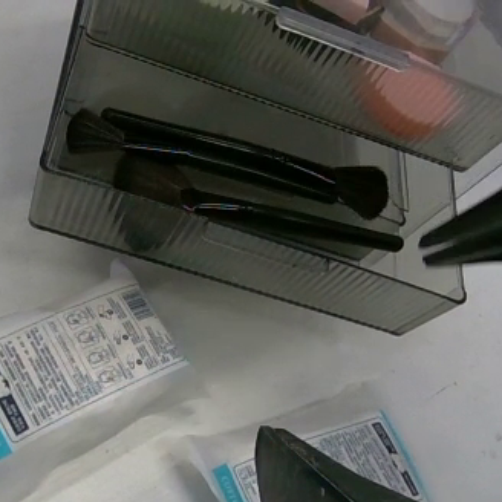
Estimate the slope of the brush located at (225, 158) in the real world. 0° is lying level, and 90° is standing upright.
2°
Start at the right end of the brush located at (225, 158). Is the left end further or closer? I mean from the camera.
closer
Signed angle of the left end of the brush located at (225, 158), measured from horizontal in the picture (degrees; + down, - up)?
-15
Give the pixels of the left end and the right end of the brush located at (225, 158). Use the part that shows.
(70, 117) and (387, 201)
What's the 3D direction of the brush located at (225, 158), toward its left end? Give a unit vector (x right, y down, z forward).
[-0.91, -0.24, -0.34]
